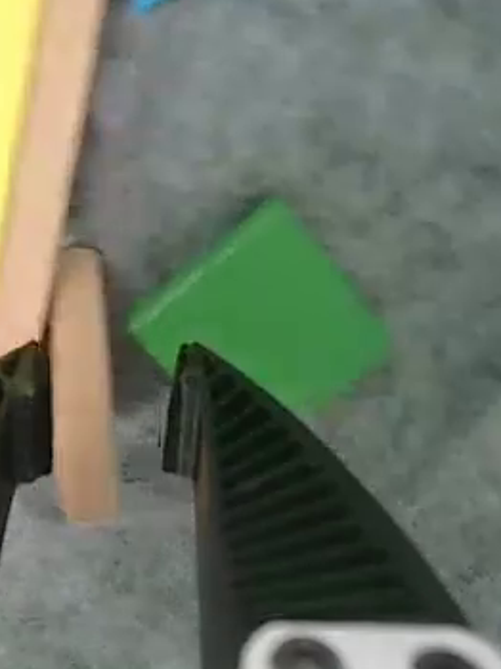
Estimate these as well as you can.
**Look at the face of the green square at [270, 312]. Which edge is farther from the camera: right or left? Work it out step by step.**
Normal (right, down, forward): (0.23, 0.28, -0.93)
Result: right

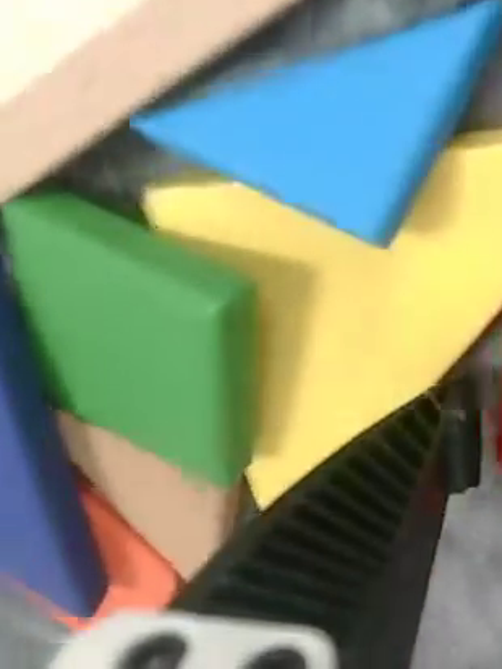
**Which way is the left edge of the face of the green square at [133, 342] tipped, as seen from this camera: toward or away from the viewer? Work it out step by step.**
Normal (right, down, forward): (-0.54, 0.50, -0.68)
Result: away

